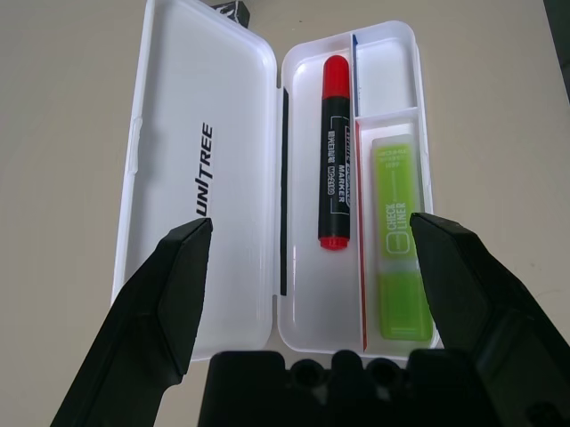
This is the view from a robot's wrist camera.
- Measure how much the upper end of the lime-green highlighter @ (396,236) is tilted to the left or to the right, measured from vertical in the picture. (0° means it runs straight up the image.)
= left by 2 degrees
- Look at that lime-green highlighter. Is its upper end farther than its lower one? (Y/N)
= Y
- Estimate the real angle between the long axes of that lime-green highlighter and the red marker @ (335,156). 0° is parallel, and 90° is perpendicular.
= 0 degrees
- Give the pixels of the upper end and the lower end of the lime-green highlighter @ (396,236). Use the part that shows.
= (392,136) and (400,339)
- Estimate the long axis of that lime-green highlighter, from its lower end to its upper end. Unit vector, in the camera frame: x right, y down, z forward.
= (0.03, -0.97, 0.24)
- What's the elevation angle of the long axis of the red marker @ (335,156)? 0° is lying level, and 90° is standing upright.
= 1 degree
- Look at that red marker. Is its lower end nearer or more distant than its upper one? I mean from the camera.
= nearer
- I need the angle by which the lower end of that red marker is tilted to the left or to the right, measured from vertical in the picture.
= 0 degrees
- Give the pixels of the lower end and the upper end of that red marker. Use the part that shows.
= (334,250) and (335,55)
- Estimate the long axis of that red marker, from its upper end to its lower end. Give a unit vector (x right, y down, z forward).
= (-0.04, 0.97, -0.24)
